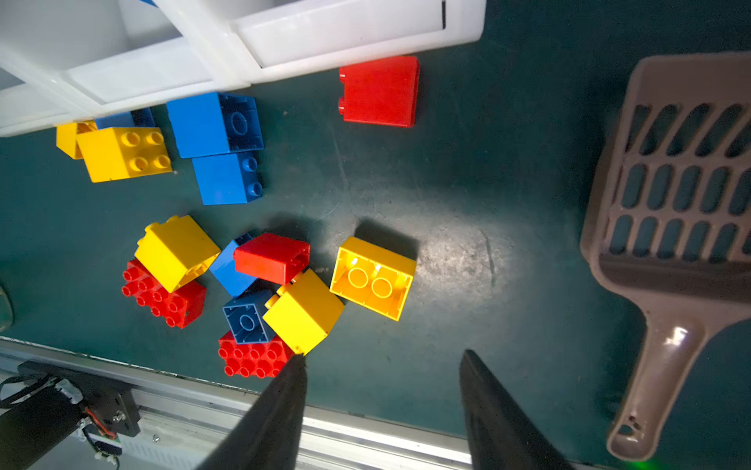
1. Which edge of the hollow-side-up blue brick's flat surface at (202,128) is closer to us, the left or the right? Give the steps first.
Normal (right, down, forward): (-0.28, 0.33, -0.90)
Result: The right edge.
